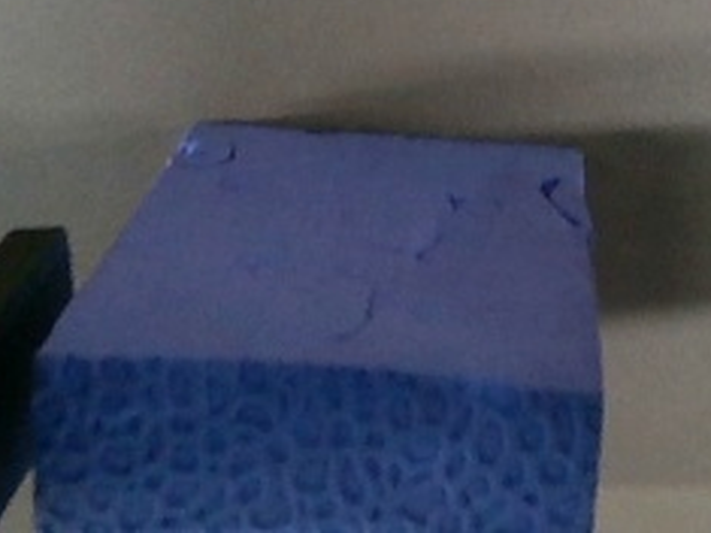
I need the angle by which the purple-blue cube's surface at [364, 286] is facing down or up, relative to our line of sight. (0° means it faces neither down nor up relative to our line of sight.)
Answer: 59° up
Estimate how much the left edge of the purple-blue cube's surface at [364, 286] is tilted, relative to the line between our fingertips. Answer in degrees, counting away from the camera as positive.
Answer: -4
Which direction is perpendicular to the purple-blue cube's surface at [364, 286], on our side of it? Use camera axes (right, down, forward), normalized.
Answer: [0.02, -0.87, -0.50]
